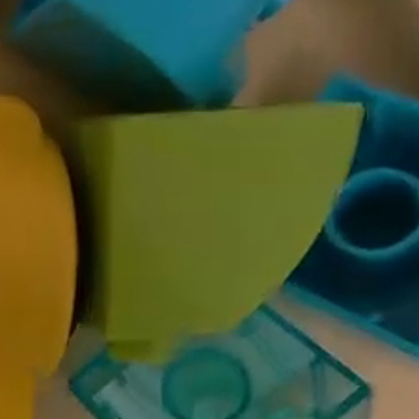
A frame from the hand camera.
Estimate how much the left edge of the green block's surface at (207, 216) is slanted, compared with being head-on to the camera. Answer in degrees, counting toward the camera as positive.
25
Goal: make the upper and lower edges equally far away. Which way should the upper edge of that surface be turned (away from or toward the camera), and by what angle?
Turn it 6 deg away from the camera
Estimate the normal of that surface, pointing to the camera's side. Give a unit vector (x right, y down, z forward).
x=0.43, y=0.08, z=-0.90
